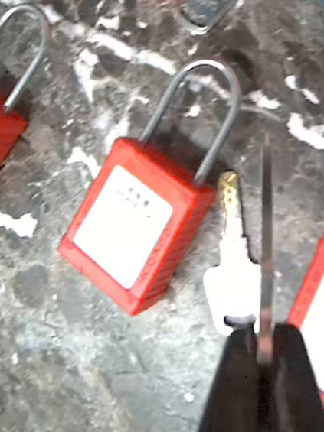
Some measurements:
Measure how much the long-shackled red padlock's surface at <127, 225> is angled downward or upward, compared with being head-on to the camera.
down by 5°
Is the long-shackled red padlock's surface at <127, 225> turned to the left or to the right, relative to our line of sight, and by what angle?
left by 29°
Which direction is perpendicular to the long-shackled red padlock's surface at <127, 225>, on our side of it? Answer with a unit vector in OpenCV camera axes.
[-0.43, 0.07, -0.90]
